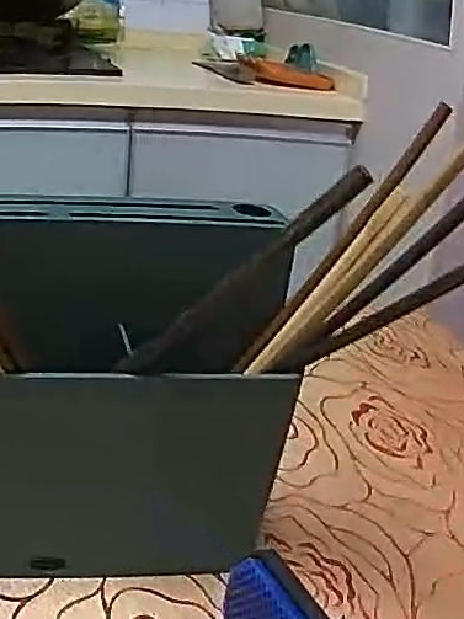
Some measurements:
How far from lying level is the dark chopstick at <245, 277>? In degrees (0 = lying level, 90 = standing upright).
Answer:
52 deg
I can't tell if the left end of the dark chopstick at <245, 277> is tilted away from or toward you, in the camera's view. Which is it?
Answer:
away
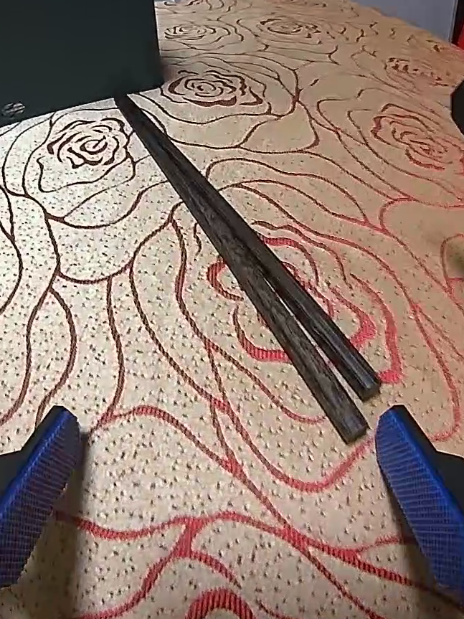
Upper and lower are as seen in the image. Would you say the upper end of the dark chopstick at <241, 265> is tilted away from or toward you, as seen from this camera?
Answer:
away
